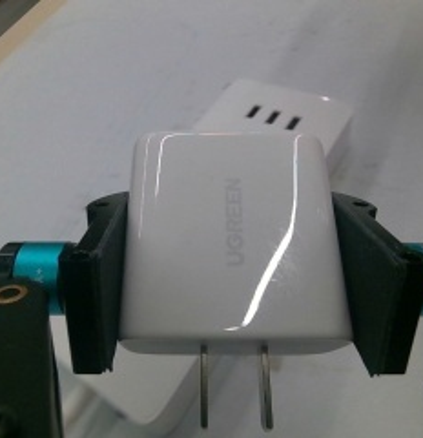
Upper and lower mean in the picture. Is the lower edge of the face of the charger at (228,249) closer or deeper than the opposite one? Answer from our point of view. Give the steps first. Normal (right, down, forward): x=-0.02, y=-0.35, z=-0.94
Result: closer
